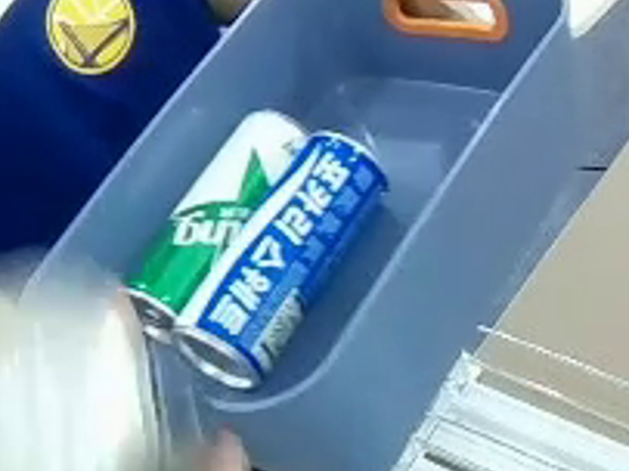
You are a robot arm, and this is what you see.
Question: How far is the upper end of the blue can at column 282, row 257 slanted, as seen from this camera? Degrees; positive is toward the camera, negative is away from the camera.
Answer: -21

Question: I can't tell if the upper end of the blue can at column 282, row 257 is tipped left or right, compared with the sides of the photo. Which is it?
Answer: right

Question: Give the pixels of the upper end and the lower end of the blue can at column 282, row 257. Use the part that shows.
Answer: column 364, row 146 and column 202, row 370

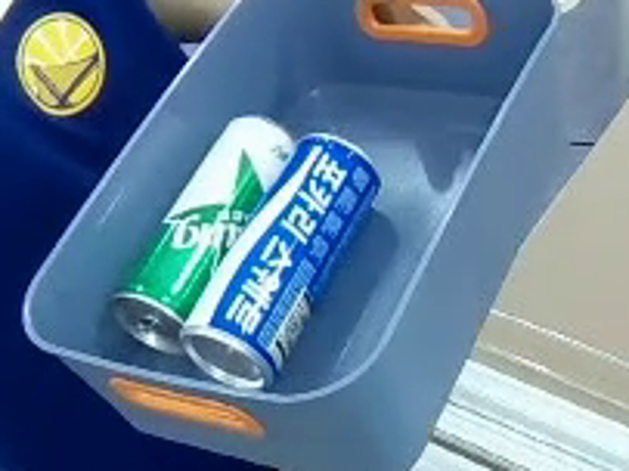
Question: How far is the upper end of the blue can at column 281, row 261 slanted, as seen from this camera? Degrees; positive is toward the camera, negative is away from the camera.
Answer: -27

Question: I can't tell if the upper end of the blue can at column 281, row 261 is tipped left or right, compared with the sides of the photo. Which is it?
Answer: right

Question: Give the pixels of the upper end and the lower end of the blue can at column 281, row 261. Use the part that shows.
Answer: column 352, row 145 and column 212, row 377

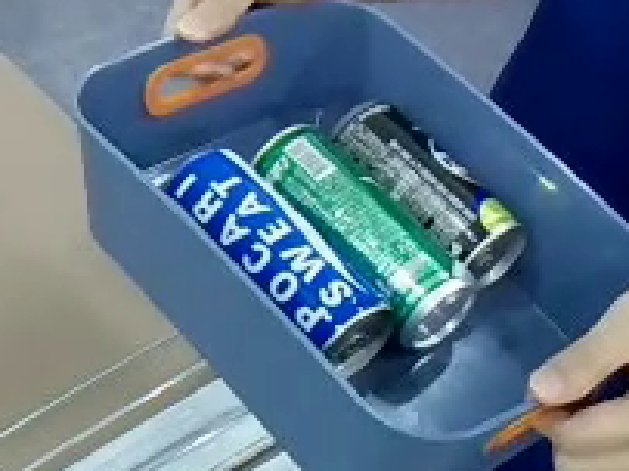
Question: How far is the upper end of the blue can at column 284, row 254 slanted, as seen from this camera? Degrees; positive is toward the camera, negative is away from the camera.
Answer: -25

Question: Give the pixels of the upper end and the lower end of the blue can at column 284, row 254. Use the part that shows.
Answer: column 187, row 159 and column 379, row 352

